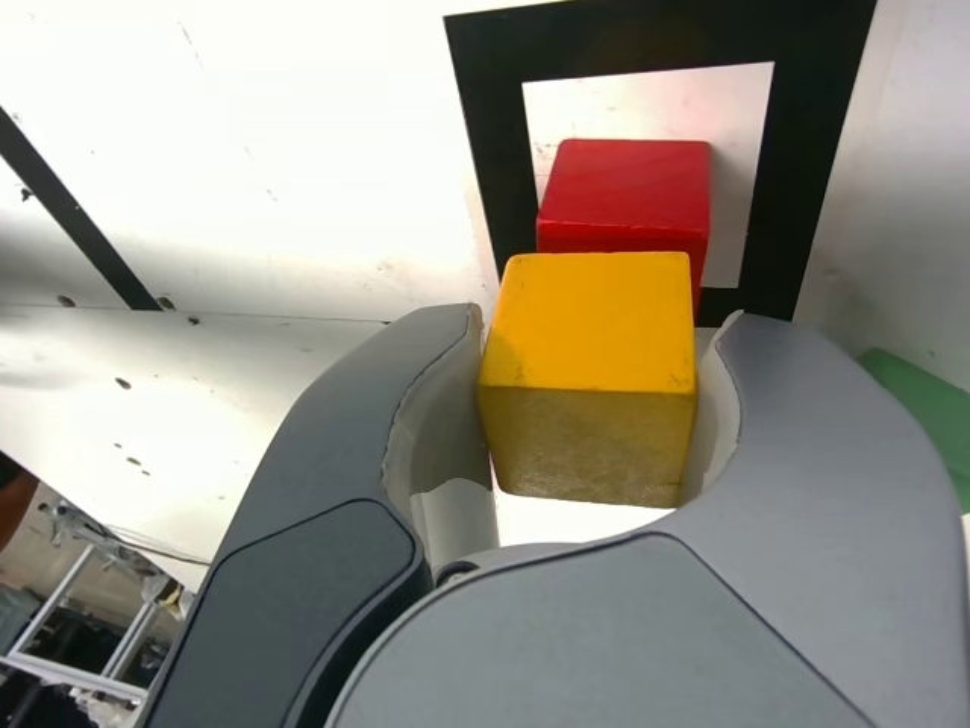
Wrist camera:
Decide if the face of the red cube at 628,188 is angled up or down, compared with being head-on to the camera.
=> Up
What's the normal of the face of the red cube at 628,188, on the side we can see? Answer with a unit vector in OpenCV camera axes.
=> (-0.10, -0.64, -0.76)
